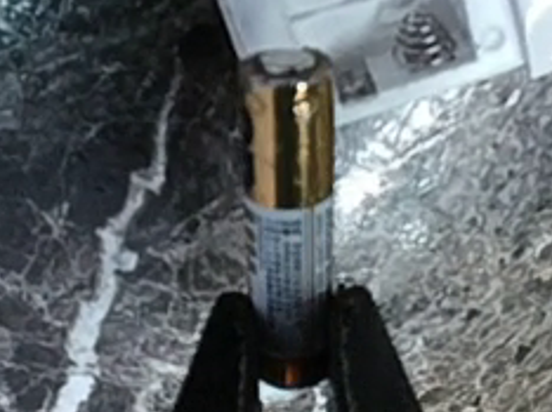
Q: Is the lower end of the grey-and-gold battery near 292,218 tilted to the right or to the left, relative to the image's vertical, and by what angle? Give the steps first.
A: Ends: lower 289,387; upper 293,50
Result: Left by 1°.
